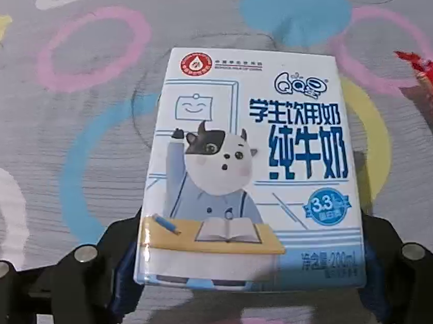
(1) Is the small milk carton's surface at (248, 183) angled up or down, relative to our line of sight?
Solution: Up.
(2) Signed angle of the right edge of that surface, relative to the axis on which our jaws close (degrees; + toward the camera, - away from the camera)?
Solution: -3
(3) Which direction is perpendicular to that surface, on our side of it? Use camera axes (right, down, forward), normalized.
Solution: x=-0.02, y=-0.39, z=-0.92
